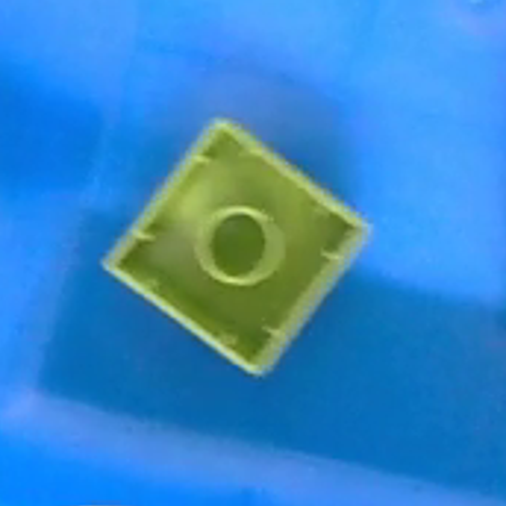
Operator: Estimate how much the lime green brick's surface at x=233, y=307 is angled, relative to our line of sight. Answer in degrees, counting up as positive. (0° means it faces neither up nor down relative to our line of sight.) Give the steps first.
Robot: Normal (right, down, forward): [-0.02, 0.14, -0.99]
Result: -11
